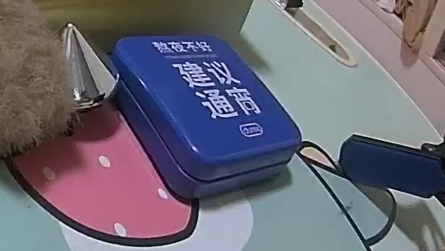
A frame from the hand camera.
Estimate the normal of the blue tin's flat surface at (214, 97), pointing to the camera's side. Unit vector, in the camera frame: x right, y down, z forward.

[0.42, -0.70, -0.58]

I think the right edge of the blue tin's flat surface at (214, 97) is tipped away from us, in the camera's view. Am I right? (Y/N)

Y

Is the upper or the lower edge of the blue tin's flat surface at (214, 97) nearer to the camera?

Lower

